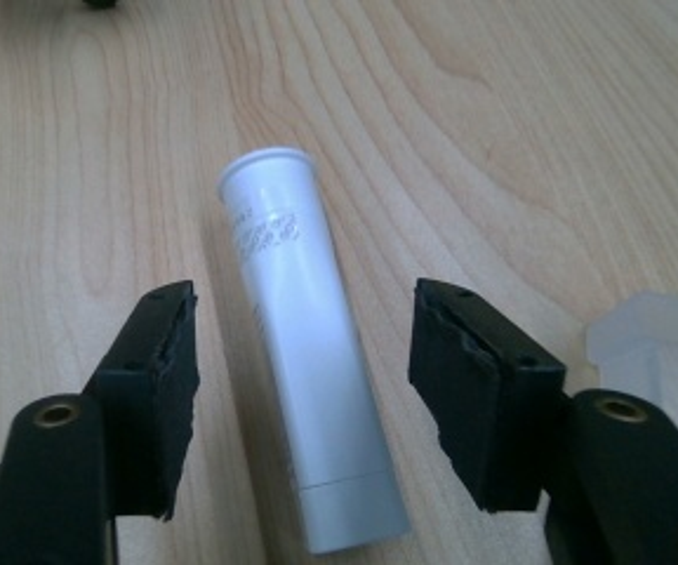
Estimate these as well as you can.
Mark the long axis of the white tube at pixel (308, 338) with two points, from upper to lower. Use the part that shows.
(259, 150) and (362, 544)
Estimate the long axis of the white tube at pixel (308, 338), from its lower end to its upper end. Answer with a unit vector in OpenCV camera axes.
(-0.27, -0.91, 0.32)
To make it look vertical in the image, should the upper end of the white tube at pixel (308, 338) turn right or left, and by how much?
turn it 15° right
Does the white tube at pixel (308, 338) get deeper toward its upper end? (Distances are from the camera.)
yes
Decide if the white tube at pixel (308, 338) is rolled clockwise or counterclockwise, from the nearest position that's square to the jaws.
counterclockwise
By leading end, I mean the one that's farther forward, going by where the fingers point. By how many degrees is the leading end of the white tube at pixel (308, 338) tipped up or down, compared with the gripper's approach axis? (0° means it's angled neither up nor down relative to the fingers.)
50° up
